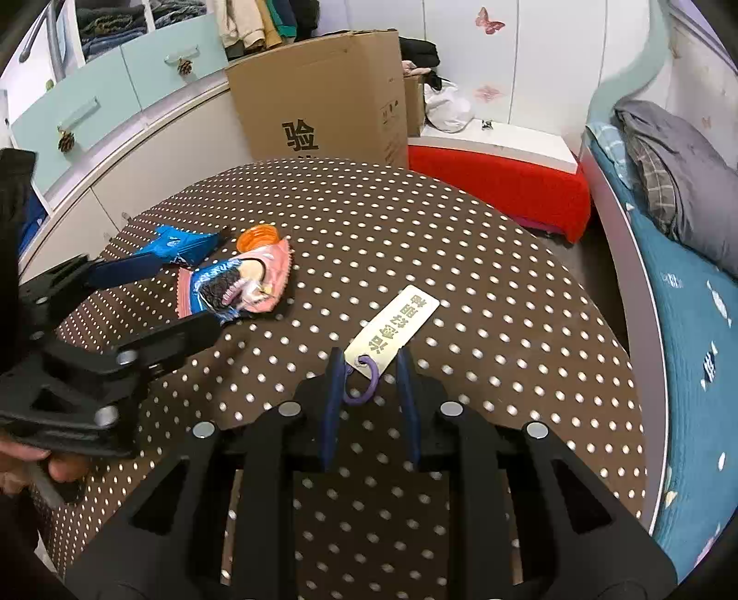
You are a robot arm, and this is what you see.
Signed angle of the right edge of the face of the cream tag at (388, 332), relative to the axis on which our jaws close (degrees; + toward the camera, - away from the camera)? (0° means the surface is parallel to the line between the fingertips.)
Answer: 6
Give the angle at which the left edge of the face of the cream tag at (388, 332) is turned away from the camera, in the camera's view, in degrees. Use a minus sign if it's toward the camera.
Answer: 3
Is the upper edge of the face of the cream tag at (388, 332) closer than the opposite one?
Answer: nope
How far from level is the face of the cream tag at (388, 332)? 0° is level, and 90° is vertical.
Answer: 1 degree
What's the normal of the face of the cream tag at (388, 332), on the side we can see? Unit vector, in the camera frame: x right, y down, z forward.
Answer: (-0.11, -0.57, -0.82)
